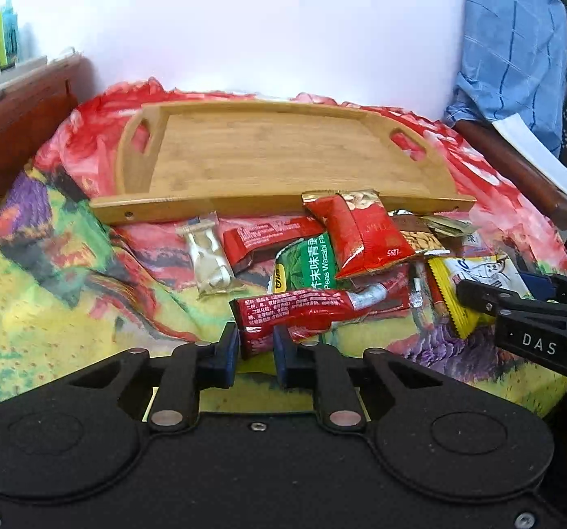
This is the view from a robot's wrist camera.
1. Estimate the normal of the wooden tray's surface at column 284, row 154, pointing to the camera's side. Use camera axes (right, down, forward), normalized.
(0.13, -0.67, -0.73)
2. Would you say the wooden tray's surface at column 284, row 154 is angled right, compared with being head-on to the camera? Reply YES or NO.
YES
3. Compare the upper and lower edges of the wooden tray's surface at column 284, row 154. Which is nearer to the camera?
The lower edge
